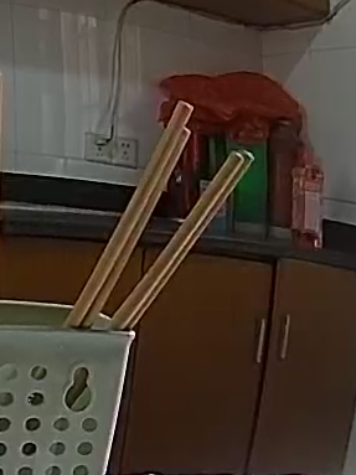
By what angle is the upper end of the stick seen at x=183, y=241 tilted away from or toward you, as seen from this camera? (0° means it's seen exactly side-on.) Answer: 7° toward.
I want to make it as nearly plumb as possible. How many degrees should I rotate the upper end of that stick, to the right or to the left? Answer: Turn it 31° left.
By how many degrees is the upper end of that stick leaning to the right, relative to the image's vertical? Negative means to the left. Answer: 36
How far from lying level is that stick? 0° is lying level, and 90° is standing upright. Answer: 59°.
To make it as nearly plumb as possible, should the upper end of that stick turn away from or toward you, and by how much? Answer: Turn it 6° away from me.
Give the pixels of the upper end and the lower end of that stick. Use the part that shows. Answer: x=245, y=150 and x=117, y=331
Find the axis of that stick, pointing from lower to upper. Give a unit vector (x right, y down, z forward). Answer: [0.60, -0.79, -0.12]
